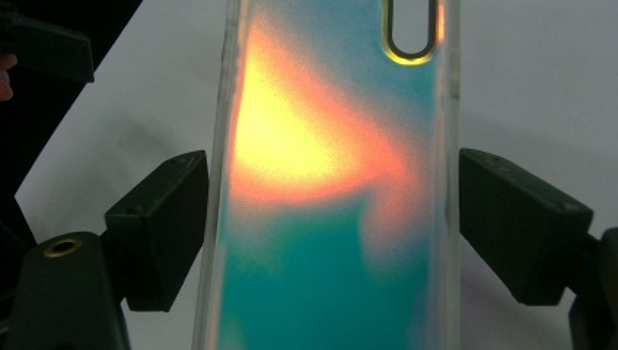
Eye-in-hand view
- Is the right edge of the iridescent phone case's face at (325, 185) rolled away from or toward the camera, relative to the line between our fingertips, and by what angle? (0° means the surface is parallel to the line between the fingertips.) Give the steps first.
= Normal (right, down, forward): [0.01, -0.11, -0.99]
Line between the fingertips: [1.00, 0.01, 0.01]
Result: 0 degrees
